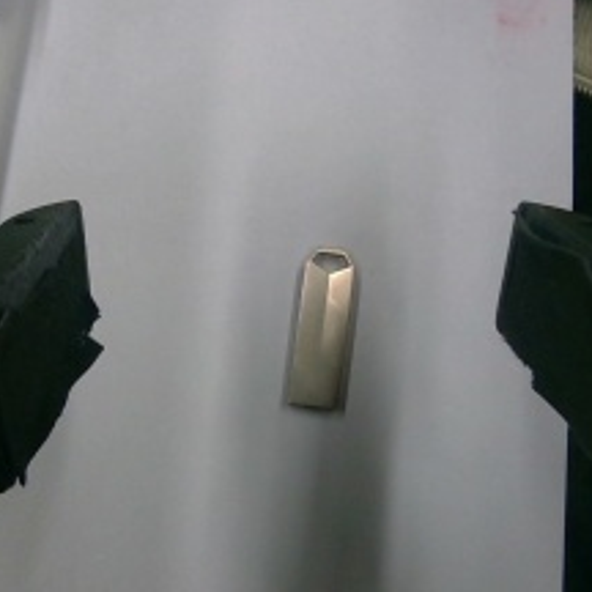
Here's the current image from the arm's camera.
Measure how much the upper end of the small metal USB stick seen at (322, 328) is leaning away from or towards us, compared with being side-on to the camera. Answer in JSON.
{"direction": "away", "degrees": 5}
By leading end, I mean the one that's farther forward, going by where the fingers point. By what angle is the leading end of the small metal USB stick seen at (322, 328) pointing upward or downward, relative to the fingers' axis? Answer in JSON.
{"direction": "up", "degrees": 63}
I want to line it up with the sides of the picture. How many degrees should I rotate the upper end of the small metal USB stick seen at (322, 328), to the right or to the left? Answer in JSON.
{"turn": "left", "degrees": 7}
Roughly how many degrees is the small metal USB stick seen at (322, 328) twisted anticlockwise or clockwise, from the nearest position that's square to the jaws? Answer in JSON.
{"direction": "clockwise", "degrees": 9}
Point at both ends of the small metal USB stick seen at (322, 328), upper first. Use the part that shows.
(331, 249) and (312, 409)
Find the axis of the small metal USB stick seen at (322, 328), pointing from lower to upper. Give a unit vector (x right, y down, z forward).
[0.13, -0.98, 0.13]
